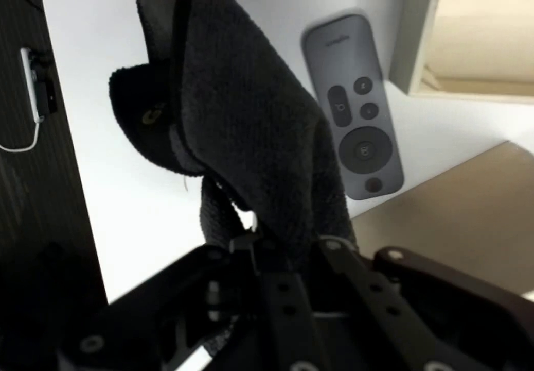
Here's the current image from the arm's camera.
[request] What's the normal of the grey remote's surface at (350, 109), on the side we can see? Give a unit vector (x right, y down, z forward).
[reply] x=-0.10, y=0.39, z=-0.92
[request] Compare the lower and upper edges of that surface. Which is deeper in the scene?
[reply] lower
